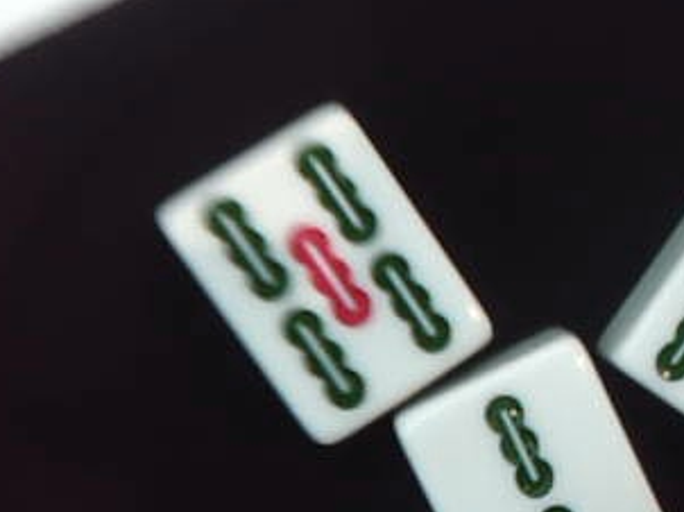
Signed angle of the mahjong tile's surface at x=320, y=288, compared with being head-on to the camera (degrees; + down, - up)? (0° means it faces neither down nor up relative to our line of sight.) 0
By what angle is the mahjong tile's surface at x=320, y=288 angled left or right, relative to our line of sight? 4° left
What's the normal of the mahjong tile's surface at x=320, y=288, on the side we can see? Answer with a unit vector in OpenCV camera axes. [-0.05, -0.03, -1.00]
